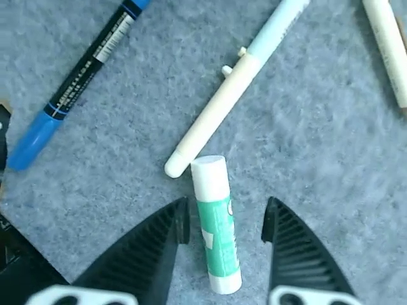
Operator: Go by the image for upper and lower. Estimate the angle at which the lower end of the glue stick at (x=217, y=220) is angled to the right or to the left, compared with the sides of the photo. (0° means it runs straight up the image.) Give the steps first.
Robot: Ends: lower (x=228, y=294); upper (x=207, y=155)
Result: Right by 9°
